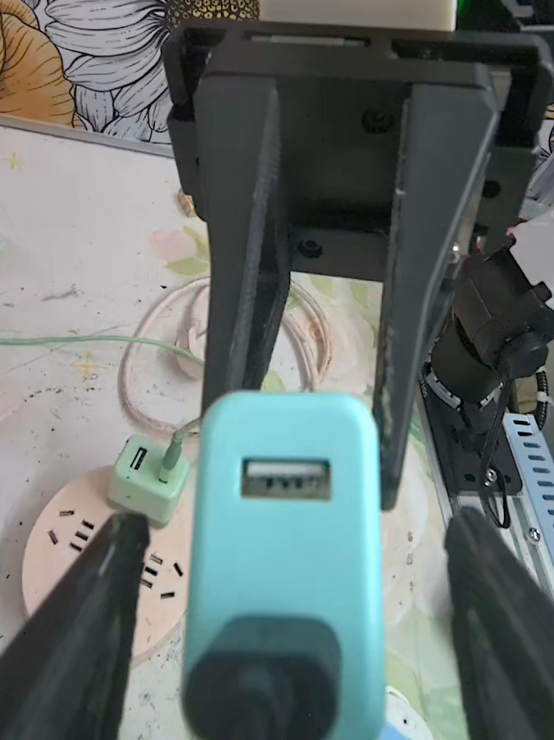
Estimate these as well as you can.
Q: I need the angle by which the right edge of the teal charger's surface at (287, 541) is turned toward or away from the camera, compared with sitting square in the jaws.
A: 1° away
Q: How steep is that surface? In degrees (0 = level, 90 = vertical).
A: 26°
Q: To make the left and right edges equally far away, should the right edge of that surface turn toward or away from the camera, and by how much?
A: 0°
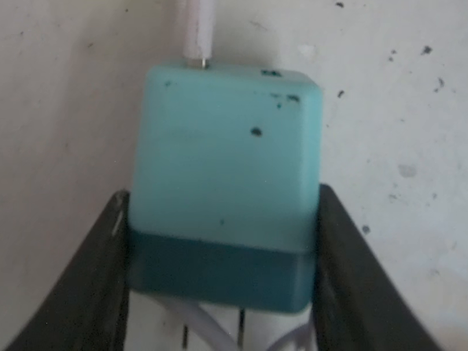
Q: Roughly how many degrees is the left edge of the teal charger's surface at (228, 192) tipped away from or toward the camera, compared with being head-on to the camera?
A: 2° away
